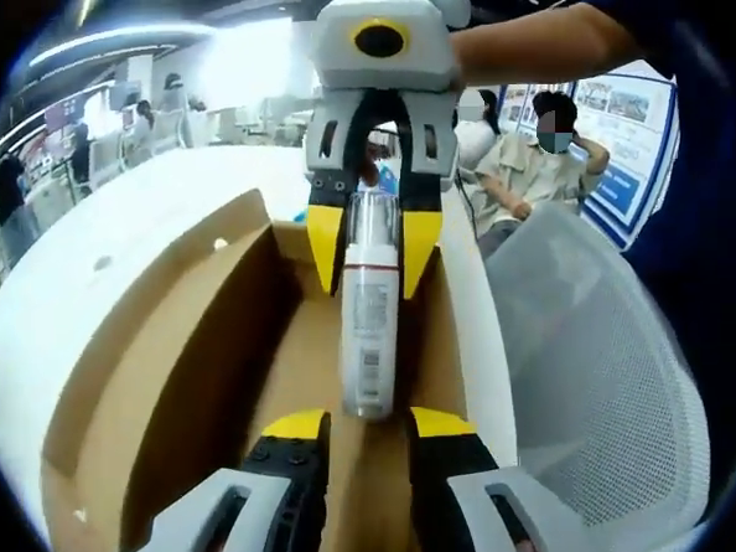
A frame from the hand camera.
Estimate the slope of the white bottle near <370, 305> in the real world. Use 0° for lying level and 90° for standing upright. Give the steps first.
Ends: upper <374, 190>; lower <365, 419>
Axis, lower to upper (right, down, forward): x=0.04, y=-0.99, z=0.12
Up: x=0.15, y=-0.76, z=-0.63
Result: 43 degrees.

